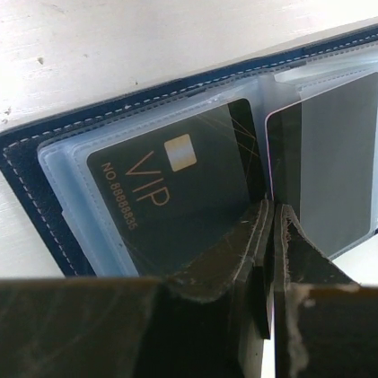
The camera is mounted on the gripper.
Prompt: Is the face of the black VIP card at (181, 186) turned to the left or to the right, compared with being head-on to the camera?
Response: right

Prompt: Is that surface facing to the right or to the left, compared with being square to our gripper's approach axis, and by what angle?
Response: 29° right

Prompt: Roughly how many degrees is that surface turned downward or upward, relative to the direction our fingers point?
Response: 26° up

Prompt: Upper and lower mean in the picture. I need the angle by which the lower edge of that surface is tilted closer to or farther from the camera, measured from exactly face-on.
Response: 25° farther

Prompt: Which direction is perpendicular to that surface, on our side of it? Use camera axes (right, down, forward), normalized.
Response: x=0.23, y=0.42, z=-0.88

